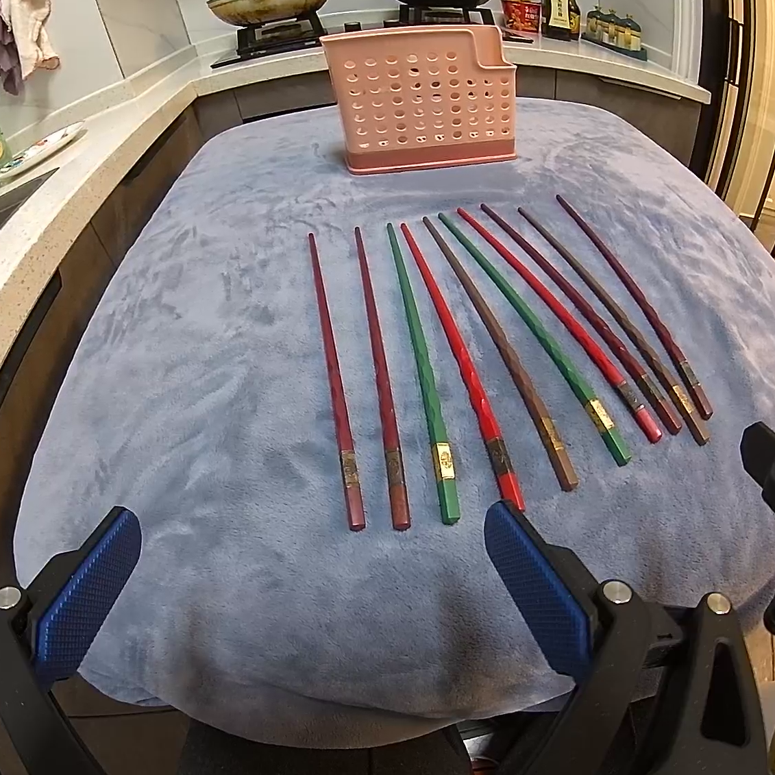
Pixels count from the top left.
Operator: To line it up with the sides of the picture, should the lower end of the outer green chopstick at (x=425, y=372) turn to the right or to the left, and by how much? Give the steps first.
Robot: Ends: lower (x=451, y=523); upper (x=388, y=223)
Result: Turn it to the left by 12 deg.
